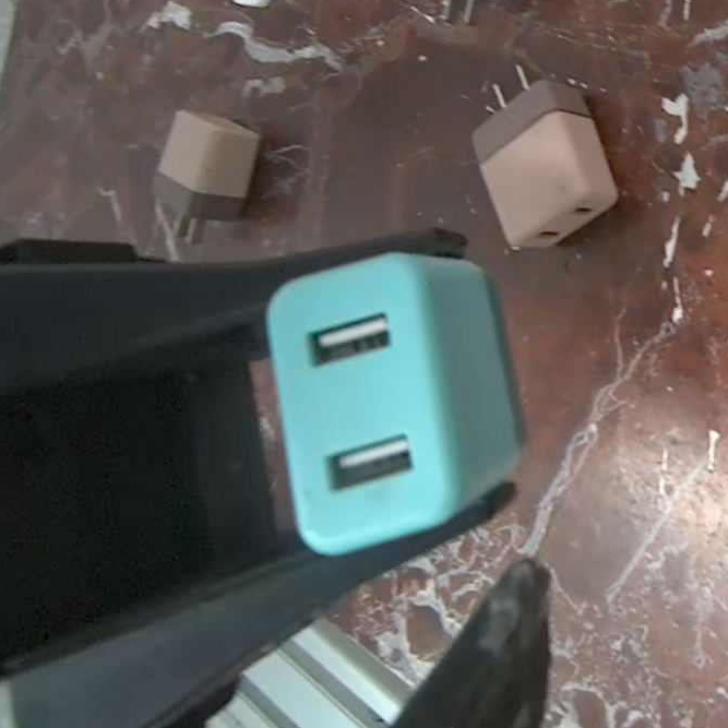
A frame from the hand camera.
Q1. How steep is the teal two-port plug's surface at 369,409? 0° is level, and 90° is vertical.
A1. 29 degrees

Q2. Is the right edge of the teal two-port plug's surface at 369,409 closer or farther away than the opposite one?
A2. closer

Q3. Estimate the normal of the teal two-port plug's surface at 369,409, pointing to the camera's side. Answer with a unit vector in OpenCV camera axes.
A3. (-0.40, 0.06, -0.91)

